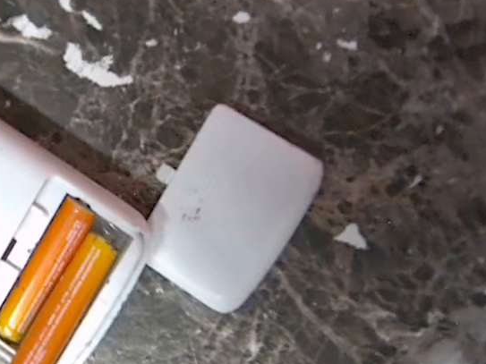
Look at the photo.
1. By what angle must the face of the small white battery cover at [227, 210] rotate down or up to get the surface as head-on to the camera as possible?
turn it up by 8 deg
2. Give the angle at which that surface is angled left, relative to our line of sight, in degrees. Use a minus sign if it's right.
-4
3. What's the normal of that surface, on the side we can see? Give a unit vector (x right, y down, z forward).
x=0.10, y=0.10, z=-0.99
